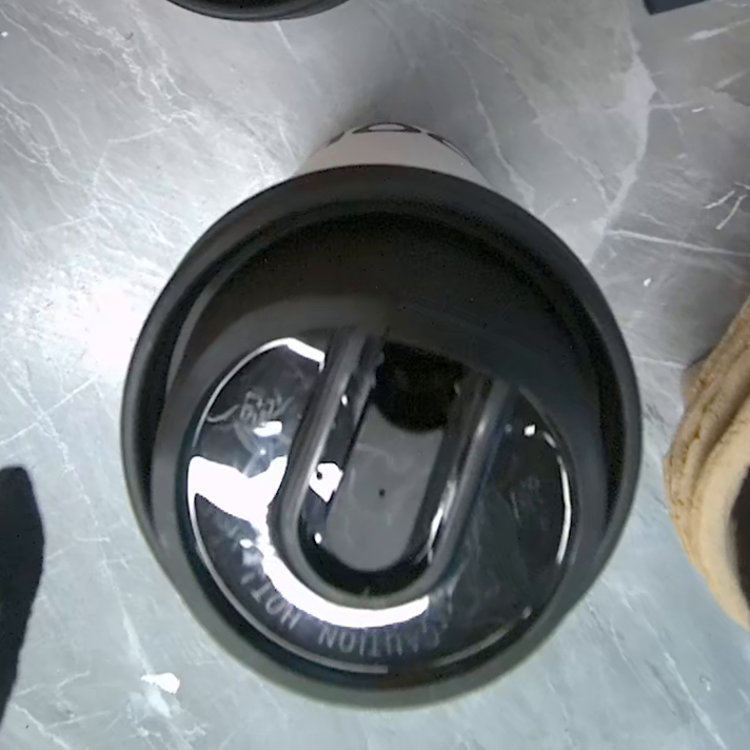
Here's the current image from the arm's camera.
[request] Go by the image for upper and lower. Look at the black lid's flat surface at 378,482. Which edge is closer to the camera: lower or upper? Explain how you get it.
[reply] Normal (right, down, forward): x=-0.04, y=0.50, z=-0.86
Result: Upper.
